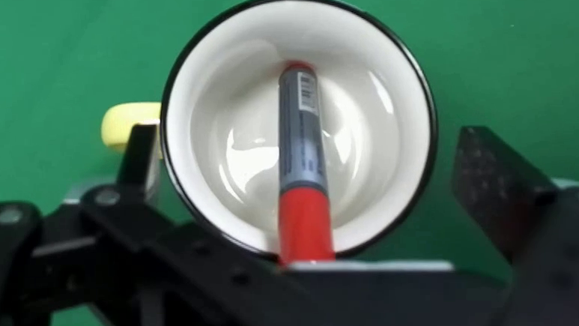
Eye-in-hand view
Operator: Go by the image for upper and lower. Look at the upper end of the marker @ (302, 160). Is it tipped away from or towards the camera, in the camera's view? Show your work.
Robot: Ends: upper (295, 62); lower (309, 264)
Axis, lower to upper (right, down, forward): [-0.02, -0.72, 0.70]
Result: Away.
